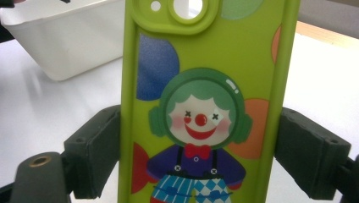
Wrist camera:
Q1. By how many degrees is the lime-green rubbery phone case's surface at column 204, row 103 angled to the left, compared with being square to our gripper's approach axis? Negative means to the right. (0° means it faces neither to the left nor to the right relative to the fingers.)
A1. 2

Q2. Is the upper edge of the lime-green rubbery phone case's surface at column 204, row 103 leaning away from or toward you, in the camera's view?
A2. toward me

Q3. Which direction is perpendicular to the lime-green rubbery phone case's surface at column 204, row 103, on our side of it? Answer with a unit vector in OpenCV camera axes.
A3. x=-0.02, y=0.20, z=-0.98

